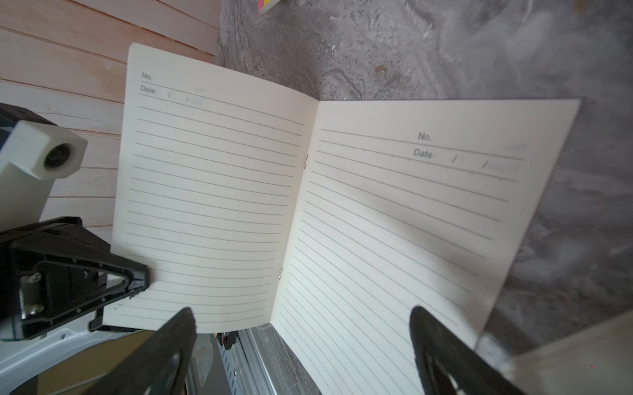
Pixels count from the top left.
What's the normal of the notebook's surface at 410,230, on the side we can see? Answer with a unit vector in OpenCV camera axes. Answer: [-0.75, 0.01, -0.66]
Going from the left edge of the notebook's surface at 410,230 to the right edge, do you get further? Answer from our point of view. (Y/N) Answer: N
